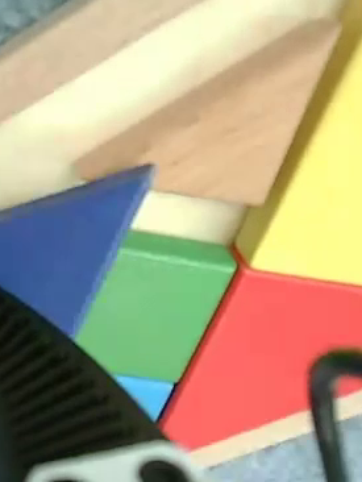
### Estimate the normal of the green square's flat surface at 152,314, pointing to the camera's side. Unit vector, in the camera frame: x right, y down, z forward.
x=0.22, y=0.61, z=-0.77

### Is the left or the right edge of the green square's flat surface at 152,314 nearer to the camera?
left

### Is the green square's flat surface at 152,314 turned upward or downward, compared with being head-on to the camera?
down

